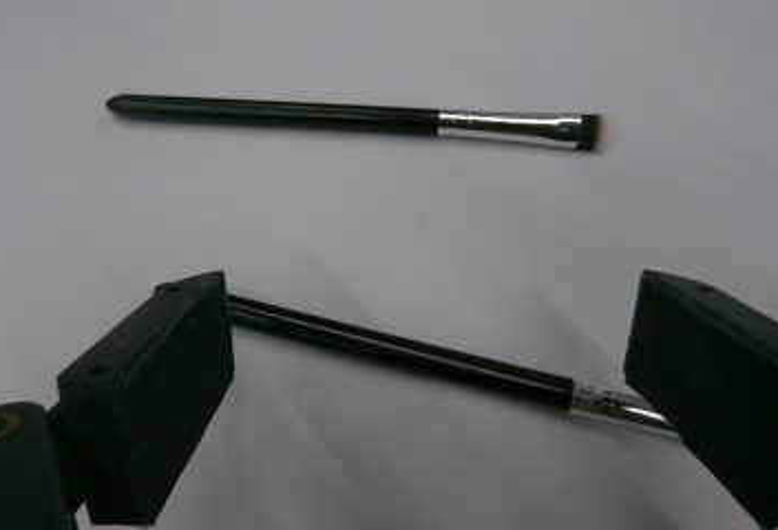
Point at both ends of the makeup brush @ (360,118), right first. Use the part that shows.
(599,132) and (107,106)
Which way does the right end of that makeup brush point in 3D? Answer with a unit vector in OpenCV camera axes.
x=1.00, y=0.07, z=-0.06
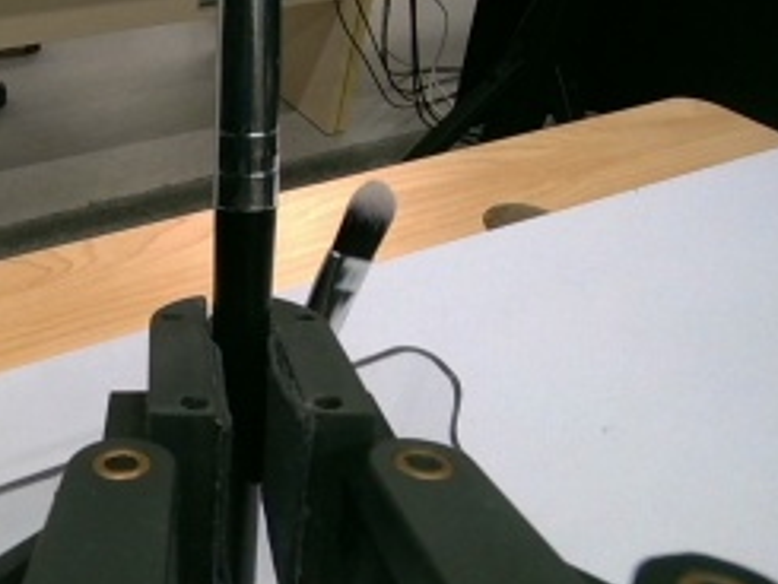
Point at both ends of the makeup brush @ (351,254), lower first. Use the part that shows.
(319,321) and (384,184)
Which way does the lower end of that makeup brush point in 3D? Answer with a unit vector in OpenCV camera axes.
x=-0.42, y=0.85, z=0.31
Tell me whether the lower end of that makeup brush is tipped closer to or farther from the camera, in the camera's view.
farther
